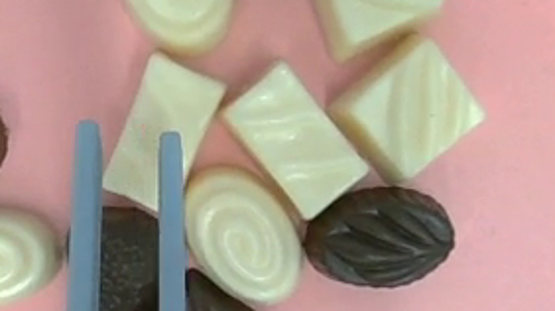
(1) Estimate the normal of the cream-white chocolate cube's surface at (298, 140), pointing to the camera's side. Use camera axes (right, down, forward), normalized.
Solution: (0.05, 0.03, -1.00)
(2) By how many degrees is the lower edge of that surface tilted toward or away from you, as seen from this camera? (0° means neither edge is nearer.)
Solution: away from me by 1 degree
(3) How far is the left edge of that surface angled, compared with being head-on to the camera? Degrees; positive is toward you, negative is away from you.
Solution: 4
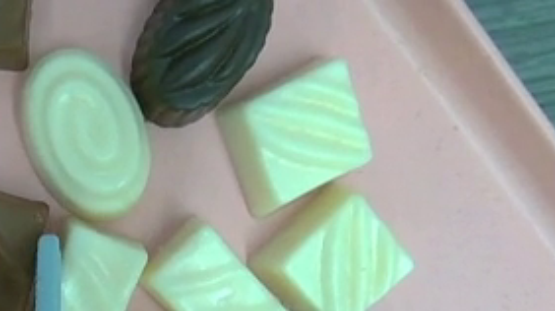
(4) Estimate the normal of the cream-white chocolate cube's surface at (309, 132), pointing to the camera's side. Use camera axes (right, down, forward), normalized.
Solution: (0.31, -0.03, -0.95)
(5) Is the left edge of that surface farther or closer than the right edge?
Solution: closer
